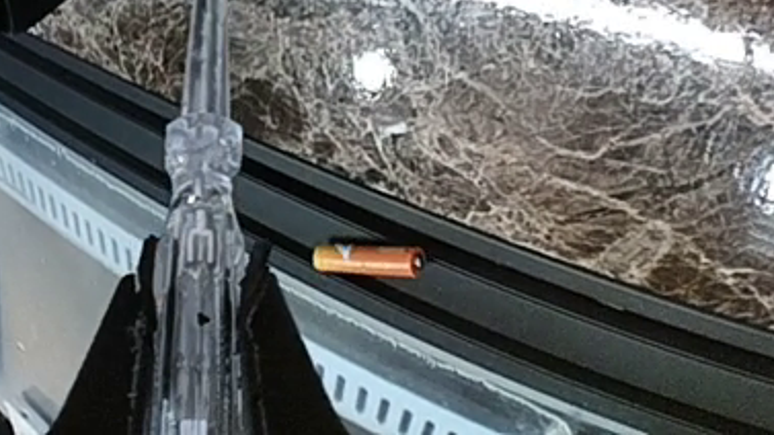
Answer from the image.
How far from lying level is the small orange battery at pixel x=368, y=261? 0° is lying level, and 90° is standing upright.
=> 5°.
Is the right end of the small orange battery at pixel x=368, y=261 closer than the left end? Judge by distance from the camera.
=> Yes.
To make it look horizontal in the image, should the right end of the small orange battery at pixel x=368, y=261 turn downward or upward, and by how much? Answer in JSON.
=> {"turn": "up", "degrees": 3}
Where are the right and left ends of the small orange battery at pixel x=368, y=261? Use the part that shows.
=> x=424, y=263 and x=312, y=257
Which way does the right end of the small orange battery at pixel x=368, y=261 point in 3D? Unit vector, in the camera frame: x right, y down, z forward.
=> (0.88, 0.02, -0.47)
